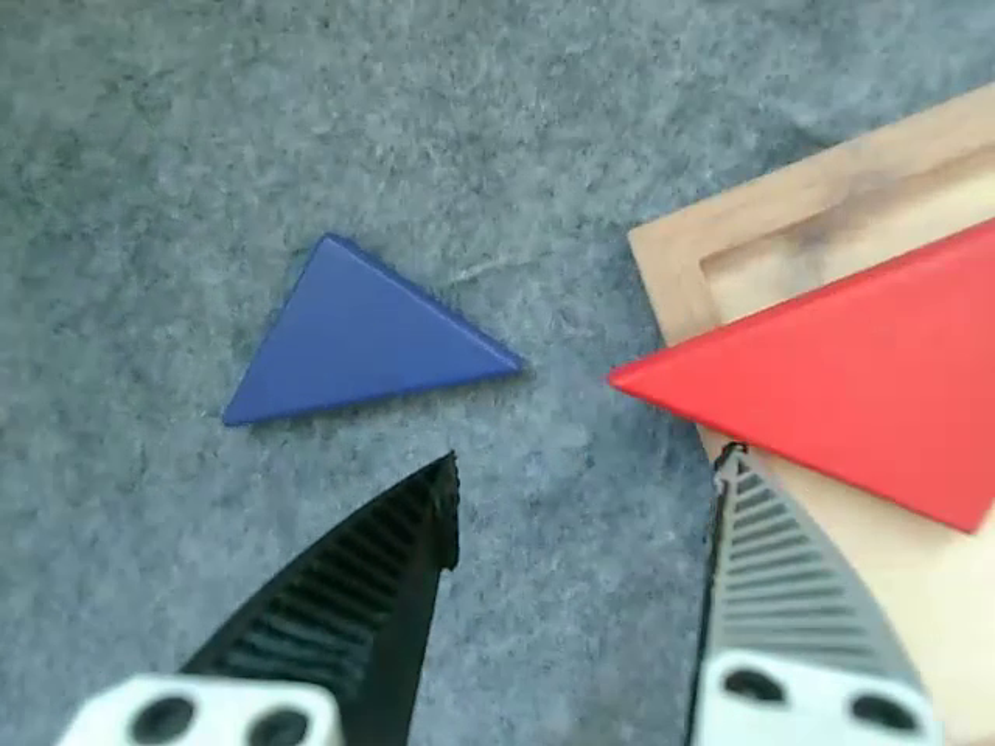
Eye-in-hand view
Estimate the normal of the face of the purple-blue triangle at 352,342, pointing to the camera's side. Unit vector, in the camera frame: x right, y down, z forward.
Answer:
[-0.21, 0.11, -0.97]
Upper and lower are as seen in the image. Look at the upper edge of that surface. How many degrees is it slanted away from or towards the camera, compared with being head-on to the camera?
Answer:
Towards by 4 degrees
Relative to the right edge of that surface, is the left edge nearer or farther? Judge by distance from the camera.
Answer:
Farther
